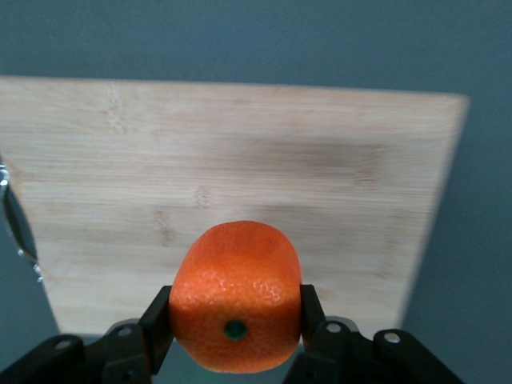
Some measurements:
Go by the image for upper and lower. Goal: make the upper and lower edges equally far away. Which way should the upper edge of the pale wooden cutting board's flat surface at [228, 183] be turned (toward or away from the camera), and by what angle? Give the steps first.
Normal (right, down, forward): [-0.03, 0.41, -0.91]
Result: turn it away from the camera by 23 degrees
